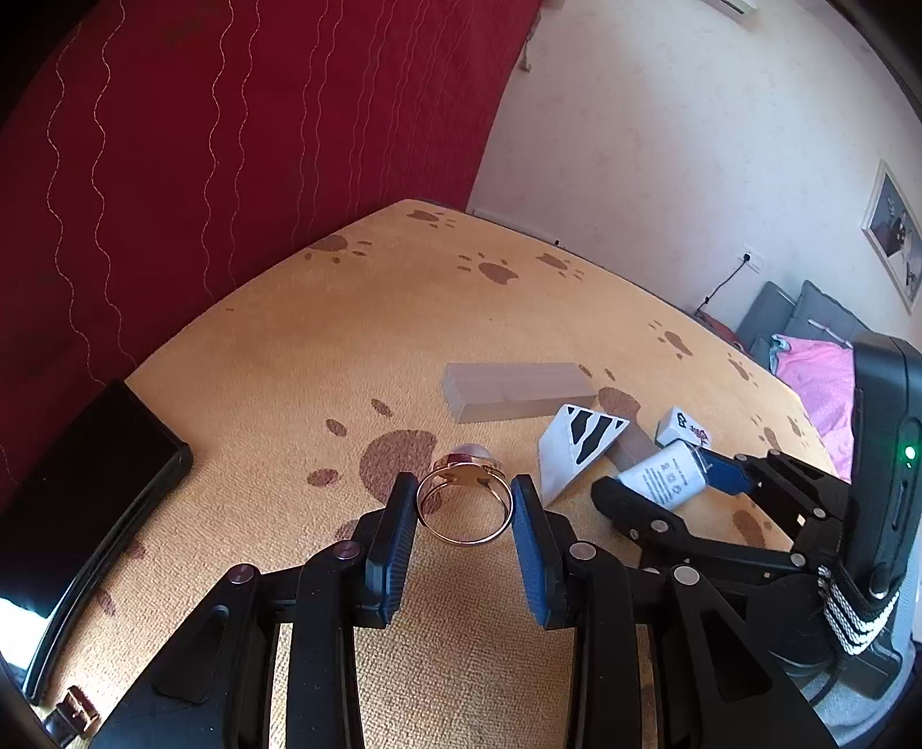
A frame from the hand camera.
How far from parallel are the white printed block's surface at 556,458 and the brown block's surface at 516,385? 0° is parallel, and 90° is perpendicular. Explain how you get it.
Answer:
Normal (right, down, forward): [-0.95, -0.22, -0.23]
Other normal: [0.27, -0.70, -0.66]
Result: 87°.
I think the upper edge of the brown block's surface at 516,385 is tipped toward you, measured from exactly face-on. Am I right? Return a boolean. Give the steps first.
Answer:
Normal (right, down, forward): [0.27, -0.70, -0.66]
Result: False
